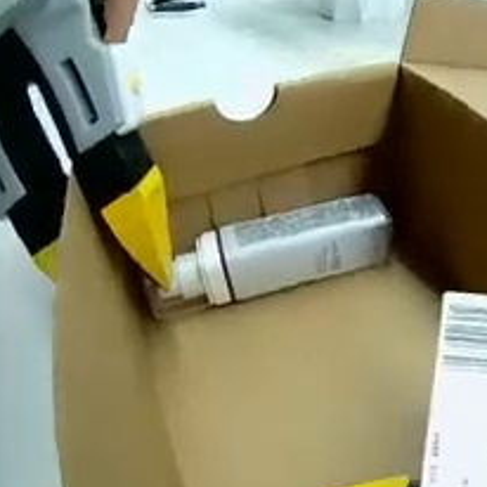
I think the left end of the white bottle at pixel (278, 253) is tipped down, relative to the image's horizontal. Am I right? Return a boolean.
true

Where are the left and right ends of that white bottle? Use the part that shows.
(167, 287) and (391, 222)

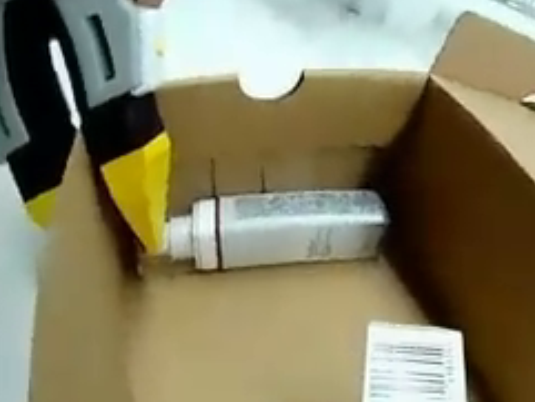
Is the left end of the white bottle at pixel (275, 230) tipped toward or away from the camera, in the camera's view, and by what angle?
6 deg toward

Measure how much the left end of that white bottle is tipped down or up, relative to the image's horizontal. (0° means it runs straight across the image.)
4 deg down

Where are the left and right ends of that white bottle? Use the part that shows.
(164, 240) and (387, 225)

